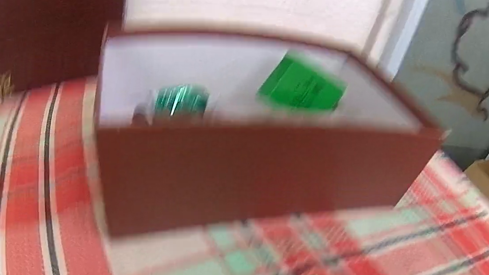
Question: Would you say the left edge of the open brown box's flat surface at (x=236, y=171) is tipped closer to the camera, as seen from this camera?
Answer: Yes.

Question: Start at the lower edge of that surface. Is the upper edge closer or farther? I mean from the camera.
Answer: Closer.

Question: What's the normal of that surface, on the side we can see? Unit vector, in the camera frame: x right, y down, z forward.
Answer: [0.28, 0.62, -0.73]

